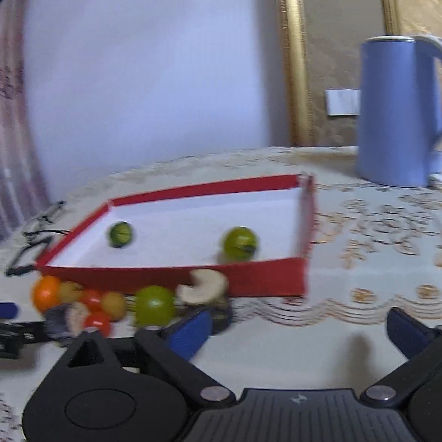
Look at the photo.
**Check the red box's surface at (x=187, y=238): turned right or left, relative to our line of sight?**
left

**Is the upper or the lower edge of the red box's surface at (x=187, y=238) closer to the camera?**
lower

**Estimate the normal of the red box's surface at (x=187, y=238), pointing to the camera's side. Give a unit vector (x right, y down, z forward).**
(-0.22, -0.88, -0.43)

